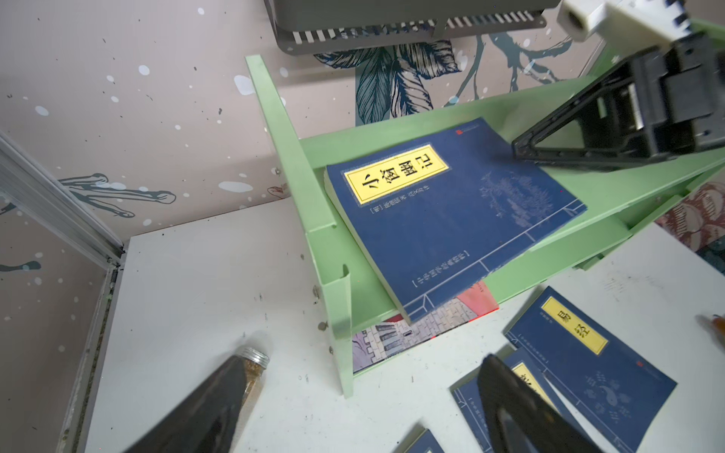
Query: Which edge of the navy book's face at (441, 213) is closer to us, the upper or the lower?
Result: lower
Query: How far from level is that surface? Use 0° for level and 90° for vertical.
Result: 4°
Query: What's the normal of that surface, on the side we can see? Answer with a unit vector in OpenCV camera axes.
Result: x=0.06, y=-0.57, z=-0.82
